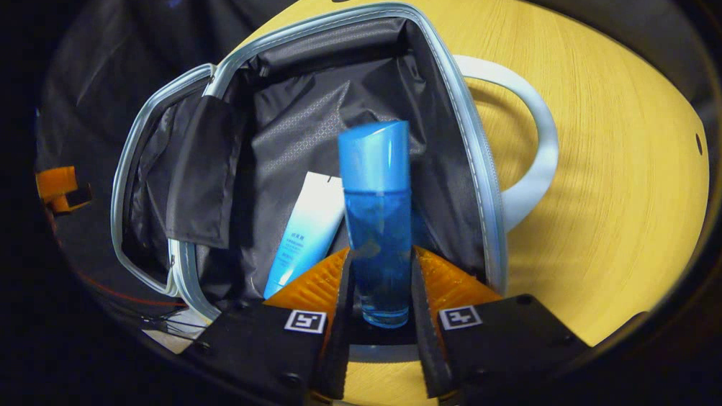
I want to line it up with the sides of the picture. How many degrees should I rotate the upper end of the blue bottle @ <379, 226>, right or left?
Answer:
turn it 4° right
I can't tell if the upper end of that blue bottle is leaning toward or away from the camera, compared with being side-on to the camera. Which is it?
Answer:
toward the camera
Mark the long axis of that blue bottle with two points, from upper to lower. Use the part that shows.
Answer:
<373, 121> and <386, 328>
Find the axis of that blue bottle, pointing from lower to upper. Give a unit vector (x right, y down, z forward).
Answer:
(-0.07, -0.95, -0.31)
